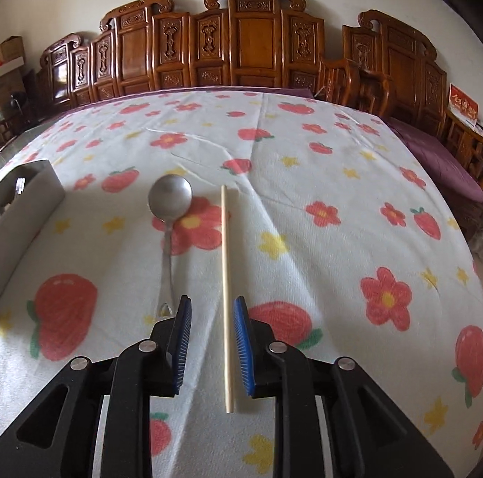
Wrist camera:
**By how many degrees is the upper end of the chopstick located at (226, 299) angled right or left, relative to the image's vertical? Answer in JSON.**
{"direction": "left", "degrees": 1}

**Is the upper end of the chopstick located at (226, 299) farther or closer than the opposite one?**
Farther

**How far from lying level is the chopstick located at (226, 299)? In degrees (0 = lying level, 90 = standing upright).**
1 degree

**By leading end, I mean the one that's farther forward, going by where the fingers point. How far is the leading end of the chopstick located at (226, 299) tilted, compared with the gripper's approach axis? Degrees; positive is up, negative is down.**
39

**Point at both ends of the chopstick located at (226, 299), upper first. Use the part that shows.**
(222, 185) and (228, 413)

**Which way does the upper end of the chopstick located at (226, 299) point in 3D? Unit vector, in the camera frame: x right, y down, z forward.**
[-0.07, -0.78, 0.62]

